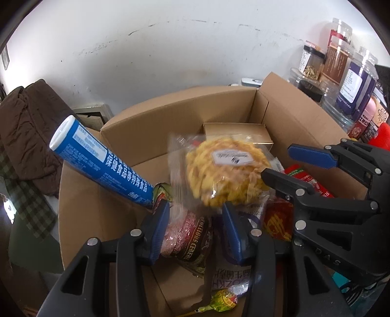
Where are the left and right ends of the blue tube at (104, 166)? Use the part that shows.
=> (58, 127) and (154, 201)
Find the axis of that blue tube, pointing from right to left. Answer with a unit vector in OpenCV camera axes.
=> x=-0.23, y=-0.53, z=-0.82
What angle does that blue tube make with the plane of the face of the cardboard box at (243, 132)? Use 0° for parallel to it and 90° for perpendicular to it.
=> 77°
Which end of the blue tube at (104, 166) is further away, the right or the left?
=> The right end
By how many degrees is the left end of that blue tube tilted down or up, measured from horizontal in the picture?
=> 38° up
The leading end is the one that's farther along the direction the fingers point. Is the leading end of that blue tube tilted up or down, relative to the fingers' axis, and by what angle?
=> 46° down
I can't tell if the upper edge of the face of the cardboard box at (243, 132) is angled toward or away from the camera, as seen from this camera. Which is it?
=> Away from the camera
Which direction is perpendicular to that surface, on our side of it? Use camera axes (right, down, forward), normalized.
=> x=-0.02, y=-0.61, z=-0.80
